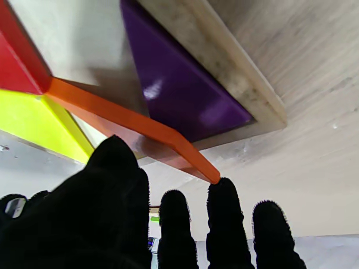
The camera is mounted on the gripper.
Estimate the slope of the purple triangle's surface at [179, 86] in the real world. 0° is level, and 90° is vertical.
2°
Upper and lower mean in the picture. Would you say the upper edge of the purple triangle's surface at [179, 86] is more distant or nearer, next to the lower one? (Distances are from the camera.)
nearer
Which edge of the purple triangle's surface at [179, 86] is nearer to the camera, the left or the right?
the right edge
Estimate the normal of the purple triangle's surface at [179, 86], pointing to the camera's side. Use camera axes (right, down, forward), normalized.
(-0.18, 0.86, -0.48)
